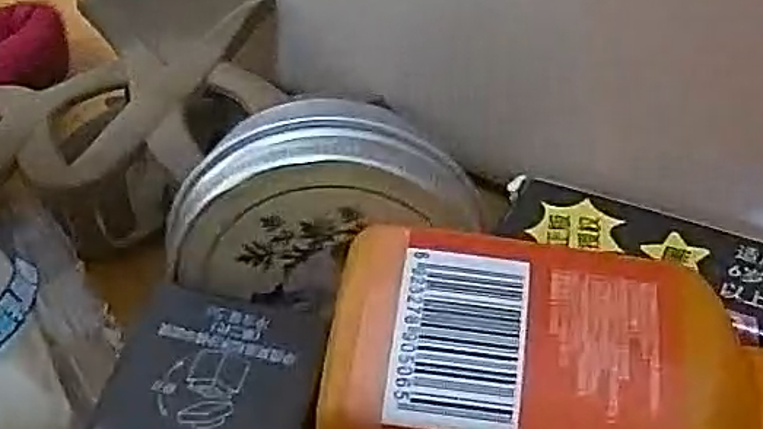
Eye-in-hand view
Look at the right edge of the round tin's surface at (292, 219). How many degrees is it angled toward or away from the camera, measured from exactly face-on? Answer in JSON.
{"direction": "away", "degrees": 6}
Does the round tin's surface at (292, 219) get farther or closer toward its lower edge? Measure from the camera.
Farther.
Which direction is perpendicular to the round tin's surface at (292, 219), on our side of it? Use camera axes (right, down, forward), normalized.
x=0.16, y=0.46, z=-0.88
